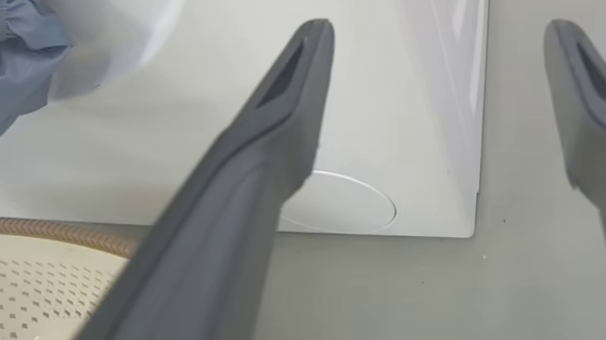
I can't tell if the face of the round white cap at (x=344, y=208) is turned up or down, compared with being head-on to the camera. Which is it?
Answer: down
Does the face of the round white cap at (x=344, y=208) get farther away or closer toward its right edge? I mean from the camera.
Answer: closer
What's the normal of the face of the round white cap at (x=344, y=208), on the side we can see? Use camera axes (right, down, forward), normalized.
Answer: (-0.25, 0.88, -0.42)
